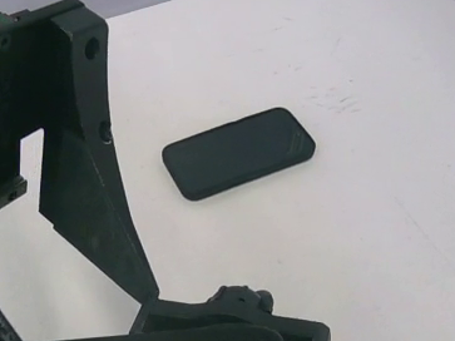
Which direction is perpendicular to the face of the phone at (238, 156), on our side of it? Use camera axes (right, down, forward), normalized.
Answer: x=0.06, y=-0.67, z=-0.74
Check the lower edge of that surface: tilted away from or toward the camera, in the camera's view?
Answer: Toward.
